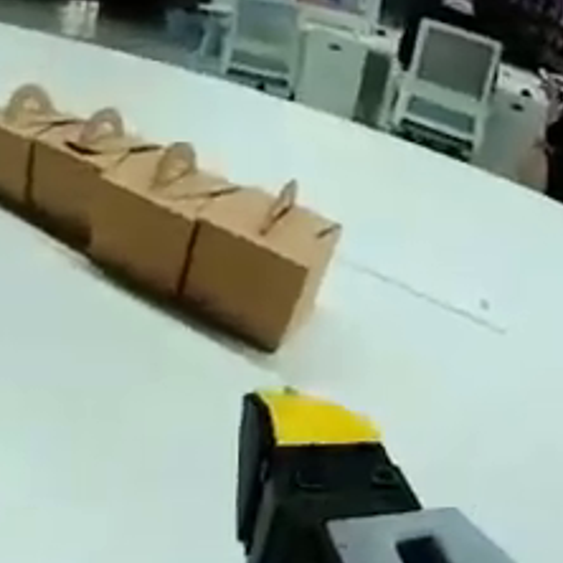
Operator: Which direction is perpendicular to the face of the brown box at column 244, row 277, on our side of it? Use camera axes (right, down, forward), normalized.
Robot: x=-0.35, y=0.41, z=-0.84
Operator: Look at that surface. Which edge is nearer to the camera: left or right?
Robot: The right edge.
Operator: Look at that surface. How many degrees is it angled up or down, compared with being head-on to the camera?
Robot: Down by 26°.
